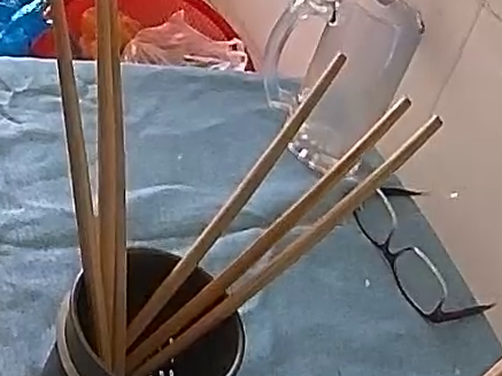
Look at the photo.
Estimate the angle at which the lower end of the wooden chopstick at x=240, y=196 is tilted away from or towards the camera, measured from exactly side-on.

away from the camera by 2 deg

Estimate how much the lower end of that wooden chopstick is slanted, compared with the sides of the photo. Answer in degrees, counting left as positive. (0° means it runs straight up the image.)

37

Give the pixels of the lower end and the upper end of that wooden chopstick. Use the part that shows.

x=130, y=334 and x=341, y=53

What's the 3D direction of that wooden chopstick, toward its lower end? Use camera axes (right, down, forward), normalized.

x=-0.62, y=0.79, z=0.02

